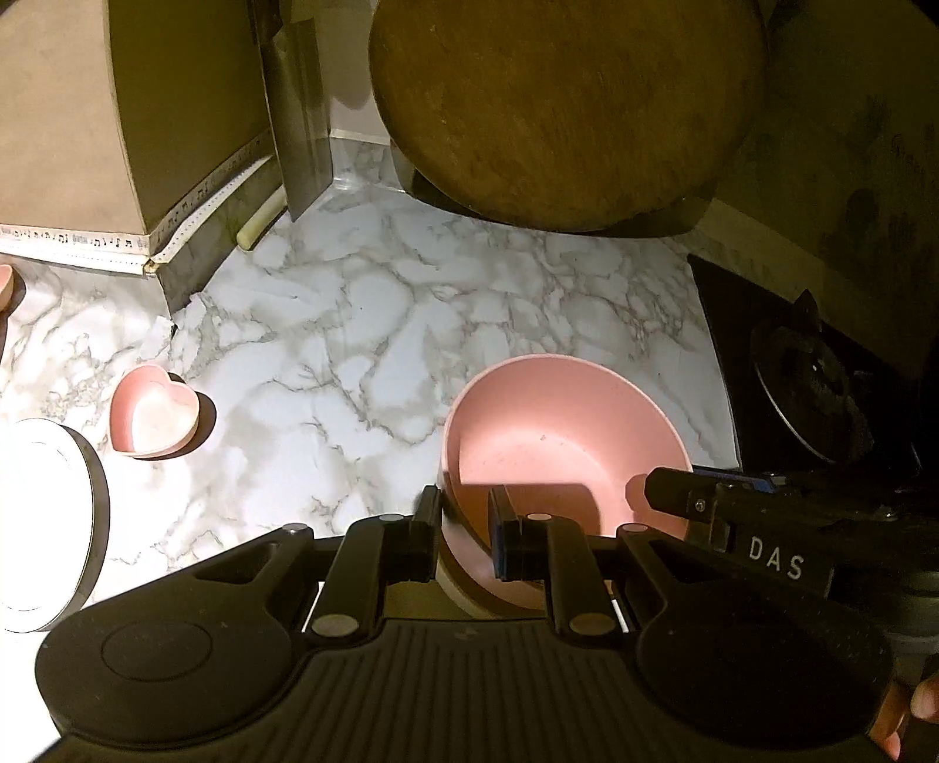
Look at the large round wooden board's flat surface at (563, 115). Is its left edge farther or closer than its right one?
closer
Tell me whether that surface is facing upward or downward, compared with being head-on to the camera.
down
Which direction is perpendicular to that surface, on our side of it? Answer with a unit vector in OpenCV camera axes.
(0.09, 0.84, -0.53)
